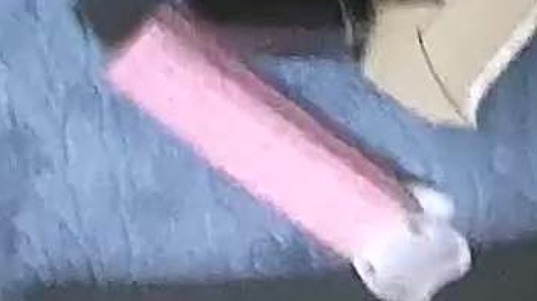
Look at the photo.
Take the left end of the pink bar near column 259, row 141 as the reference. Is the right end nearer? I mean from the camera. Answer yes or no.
no

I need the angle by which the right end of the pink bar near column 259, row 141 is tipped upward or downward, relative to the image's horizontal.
37 deg downward

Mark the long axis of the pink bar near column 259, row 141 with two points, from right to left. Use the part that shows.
column 394, row 237 and column 130, row 37

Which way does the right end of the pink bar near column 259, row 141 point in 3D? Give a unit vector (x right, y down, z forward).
[0.74, 0.61, 0.30]

